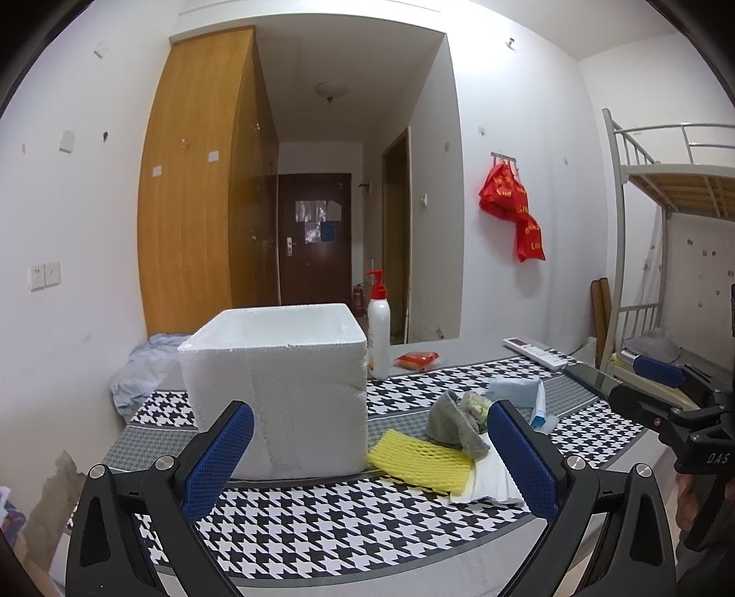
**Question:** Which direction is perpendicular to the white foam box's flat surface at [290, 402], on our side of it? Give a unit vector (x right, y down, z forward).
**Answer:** (0.21, 0.17, -0.96)

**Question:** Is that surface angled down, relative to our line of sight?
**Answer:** yes

